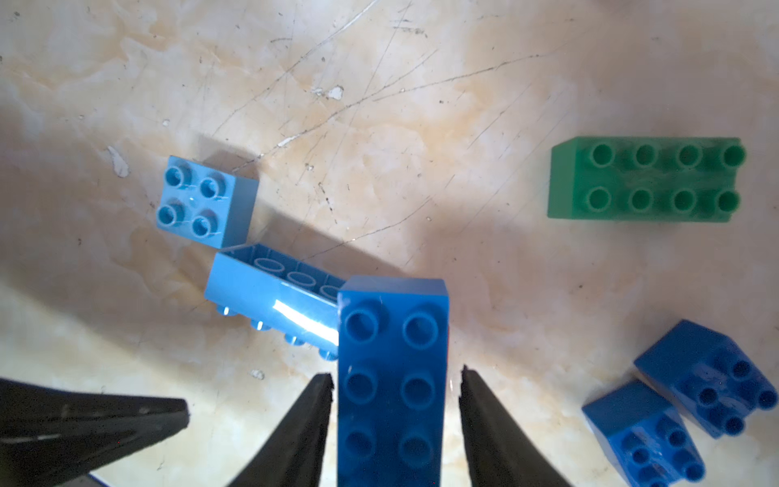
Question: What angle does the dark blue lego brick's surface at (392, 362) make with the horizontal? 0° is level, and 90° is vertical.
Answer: 1°

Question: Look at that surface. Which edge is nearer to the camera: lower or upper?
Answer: upper

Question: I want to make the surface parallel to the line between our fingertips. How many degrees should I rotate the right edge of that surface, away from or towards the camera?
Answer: turn it away from the camera by 2°

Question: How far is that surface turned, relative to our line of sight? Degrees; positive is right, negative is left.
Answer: -2

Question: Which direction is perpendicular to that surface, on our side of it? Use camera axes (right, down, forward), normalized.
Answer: x=-0.05, y=0.08, z=-1.00

